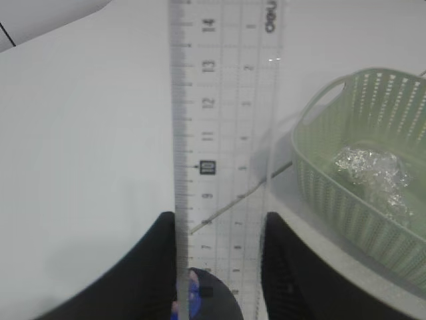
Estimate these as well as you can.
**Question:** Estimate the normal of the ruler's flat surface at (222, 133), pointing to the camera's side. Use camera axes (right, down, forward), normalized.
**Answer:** [0.05, 0.39, -0.92]

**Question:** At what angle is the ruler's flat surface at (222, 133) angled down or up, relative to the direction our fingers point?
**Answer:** 0°

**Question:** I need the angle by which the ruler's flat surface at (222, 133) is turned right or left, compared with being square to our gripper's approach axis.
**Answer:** 3° right

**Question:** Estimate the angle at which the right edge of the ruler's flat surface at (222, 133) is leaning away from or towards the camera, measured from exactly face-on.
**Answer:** 5° away

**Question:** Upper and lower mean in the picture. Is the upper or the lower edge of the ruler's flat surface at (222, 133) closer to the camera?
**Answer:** upper

